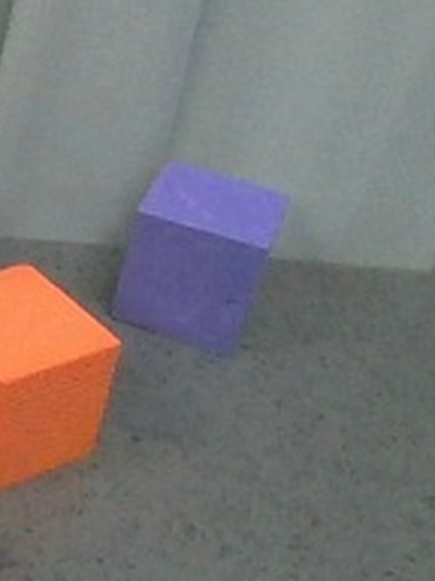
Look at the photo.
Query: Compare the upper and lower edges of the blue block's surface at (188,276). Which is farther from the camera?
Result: The lower edge.
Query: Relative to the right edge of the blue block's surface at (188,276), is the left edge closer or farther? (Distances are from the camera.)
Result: Farther.
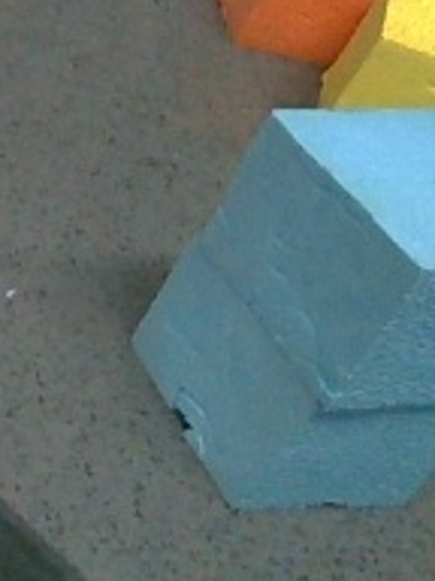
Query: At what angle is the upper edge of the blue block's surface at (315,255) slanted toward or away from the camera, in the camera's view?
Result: 10° toward the camera.
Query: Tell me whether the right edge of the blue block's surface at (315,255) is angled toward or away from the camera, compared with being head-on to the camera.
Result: Toward the camera.
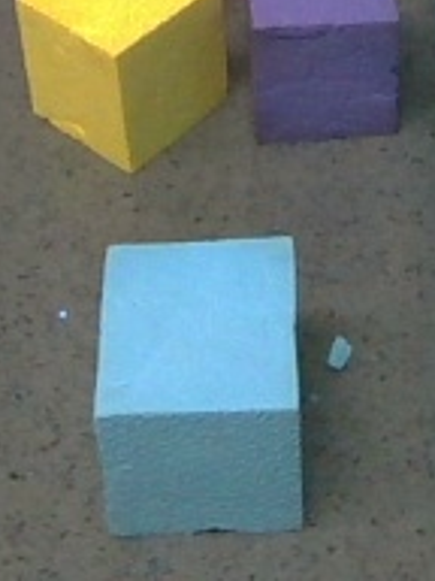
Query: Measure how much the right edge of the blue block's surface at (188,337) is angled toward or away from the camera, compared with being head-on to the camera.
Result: 6° toward the camera.
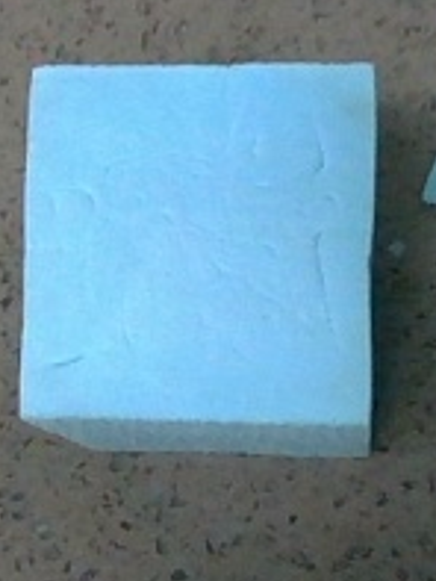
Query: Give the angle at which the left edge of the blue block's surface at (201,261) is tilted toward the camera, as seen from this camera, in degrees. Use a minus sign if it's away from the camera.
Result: -8
